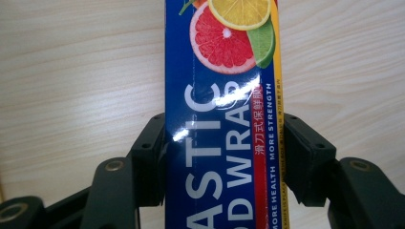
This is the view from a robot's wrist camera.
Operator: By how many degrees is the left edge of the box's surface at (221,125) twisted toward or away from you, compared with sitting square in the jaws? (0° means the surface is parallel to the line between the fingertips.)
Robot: 2° toward
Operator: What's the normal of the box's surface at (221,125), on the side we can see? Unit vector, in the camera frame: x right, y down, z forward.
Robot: x=0.04, y=-0.13, z=-0.99
